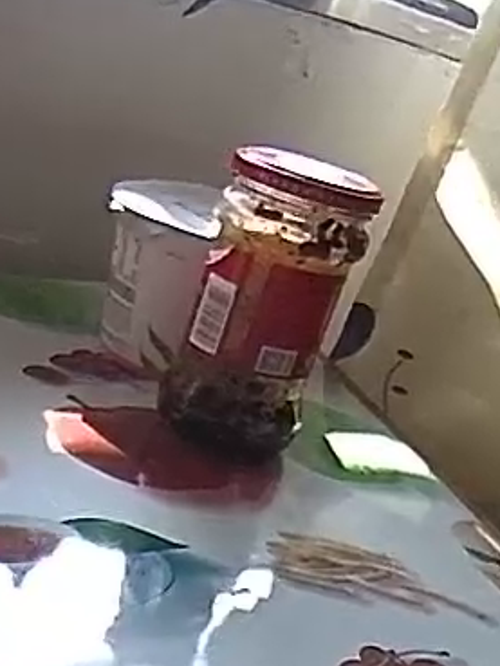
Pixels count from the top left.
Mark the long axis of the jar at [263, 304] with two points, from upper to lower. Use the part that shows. [310, 156] and [218, 454]
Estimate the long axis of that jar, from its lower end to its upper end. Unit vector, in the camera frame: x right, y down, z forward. [0.27, -0.92, -0.29]
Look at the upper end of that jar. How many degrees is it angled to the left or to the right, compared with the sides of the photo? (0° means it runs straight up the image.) 17 deg to the right
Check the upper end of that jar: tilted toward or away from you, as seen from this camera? Toward me
